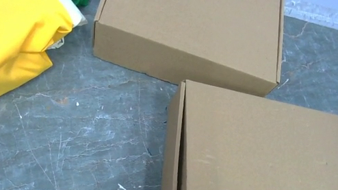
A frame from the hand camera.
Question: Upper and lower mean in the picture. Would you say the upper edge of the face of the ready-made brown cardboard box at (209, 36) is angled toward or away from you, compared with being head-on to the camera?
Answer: away

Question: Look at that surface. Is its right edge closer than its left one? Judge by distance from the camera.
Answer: no

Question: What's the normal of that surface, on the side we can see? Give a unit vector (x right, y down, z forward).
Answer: (0.28, -0.50, -0.82)

